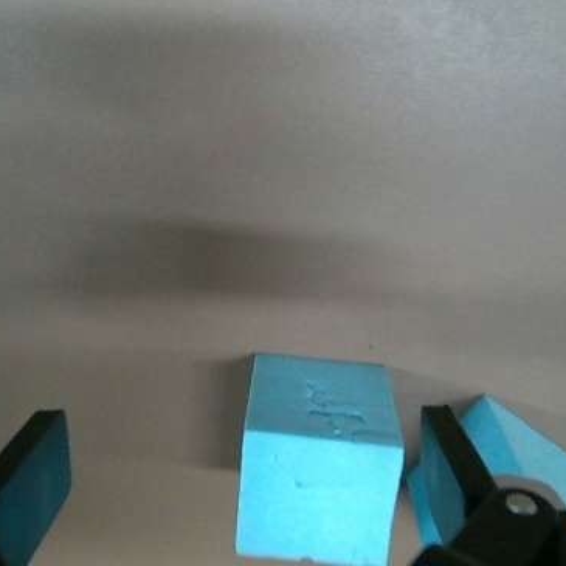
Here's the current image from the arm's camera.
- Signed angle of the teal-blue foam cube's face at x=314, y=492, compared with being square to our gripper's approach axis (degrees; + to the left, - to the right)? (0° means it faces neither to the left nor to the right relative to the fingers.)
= 3
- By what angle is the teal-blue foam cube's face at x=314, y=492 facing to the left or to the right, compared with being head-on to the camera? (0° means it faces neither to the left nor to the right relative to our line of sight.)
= 0°
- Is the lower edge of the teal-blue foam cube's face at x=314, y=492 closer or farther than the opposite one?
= farther
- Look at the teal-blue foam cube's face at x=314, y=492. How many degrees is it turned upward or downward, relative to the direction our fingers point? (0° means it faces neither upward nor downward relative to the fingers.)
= downward by 7°
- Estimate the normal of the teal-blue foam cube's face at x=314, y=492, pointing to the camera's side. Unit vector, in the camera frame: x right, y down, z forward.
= [-0.04, 0.37, -0.93]
